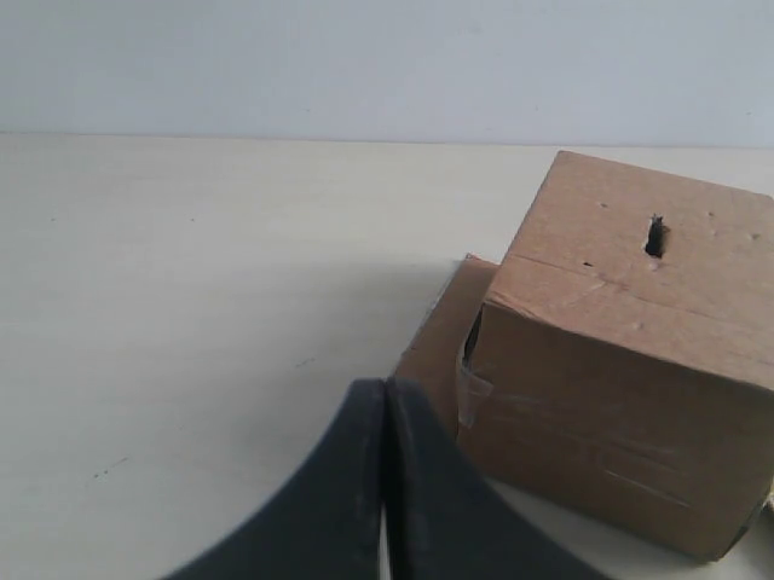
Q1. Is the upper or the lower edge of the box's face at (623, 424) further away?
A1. Lower.

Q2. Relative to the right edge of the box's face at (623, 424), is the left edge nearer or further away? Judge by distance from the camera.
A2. Further away.

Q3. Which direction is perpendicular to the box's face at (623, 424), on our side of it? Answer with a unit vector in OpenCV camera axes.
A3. (-0.38, 0.54, -0.75)

